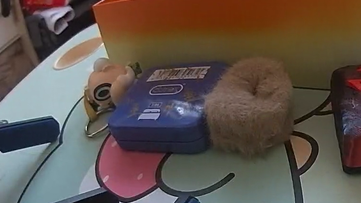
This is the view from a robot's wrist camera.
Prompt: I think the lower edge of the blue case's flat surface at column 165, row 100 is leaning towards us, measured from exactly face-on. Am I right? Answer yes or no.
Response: Yes

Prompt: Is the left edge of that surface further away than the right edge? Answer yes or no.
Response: Yes

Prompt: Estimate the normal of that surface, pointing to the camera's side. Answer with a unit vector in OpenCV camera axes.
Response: x=-0.33, y=-0.78, z=-0.54

